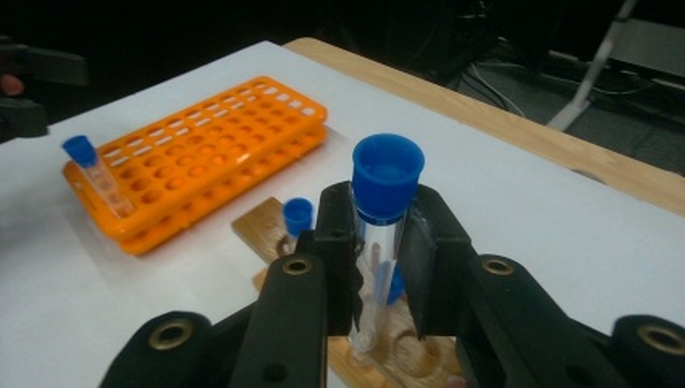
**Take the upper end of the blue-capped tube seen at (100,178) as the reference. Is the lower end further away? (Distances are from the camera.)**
Yes

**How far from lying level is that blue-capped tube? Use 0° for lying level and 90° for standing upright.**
86 degrees

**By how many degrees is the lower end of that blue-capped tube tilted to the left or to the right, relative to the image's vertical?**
Right by 35 degrees

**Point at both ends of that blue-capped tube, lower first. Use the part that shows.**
(126,216) and (71,138)

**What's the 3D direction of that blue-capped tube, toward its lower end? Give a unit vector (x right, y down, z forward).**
[-0.03, 0.66, 0.75]

